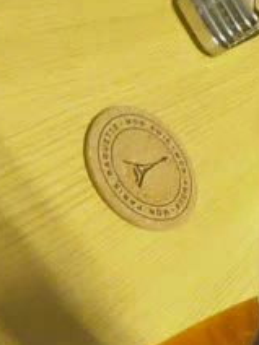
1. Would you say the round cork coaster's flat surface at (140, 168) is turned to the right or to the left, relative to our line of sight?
Right.
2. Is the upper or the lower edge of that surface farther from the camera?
Upper.
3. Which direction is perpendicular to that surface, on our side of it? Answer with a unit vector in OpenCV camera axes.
[0.54, -0.40, -0.74]
